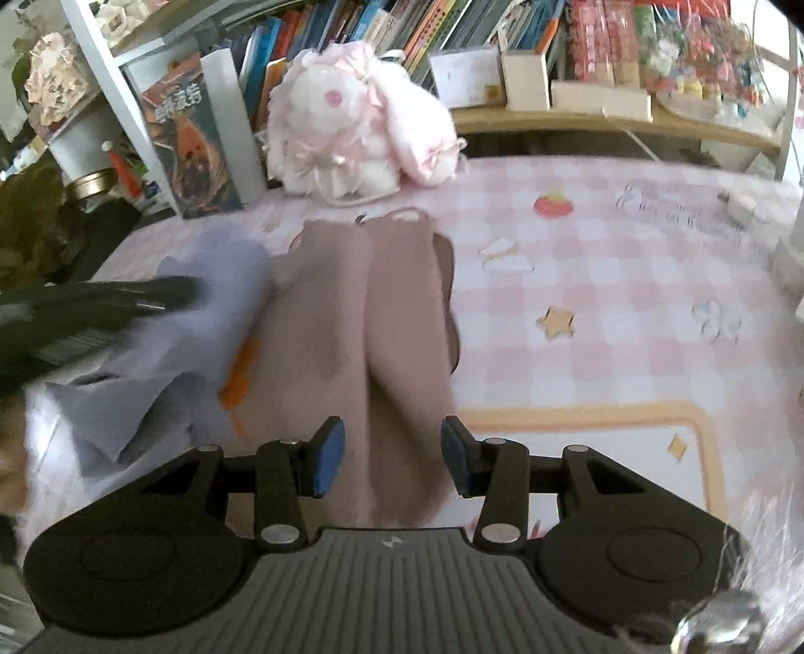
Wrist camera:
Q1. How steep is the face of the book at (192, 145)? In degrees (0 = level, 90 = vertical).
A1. 77°

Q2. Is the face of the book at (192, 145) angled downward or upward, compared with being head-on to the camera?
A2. downward

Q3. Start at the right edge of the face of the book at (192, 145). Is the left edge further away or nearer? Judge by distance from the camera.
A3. further away

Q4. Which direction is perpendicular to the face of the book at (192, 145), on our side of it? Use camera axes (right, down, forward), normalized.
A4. (-0.41, 0.60, -0.69)

